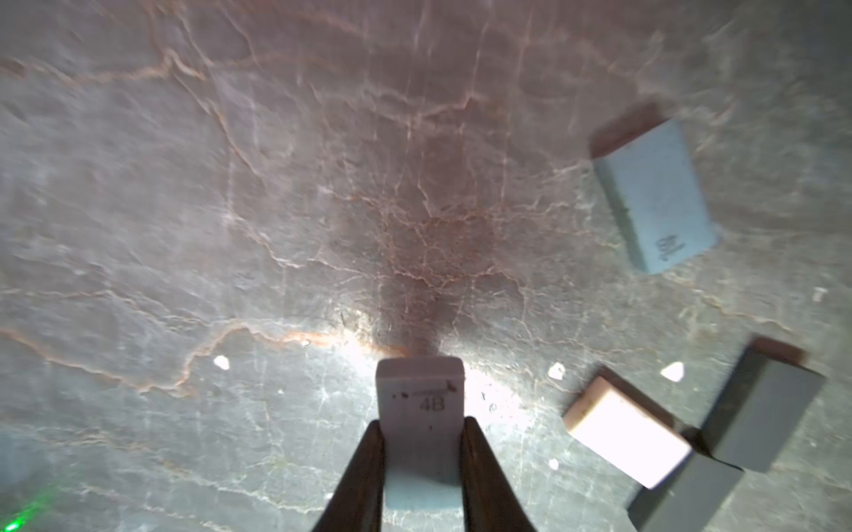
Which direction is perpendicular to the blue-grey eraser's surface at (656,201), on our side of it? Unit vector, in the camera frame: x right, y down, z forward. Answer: x=-0.03, y=0.23, z=-0.97
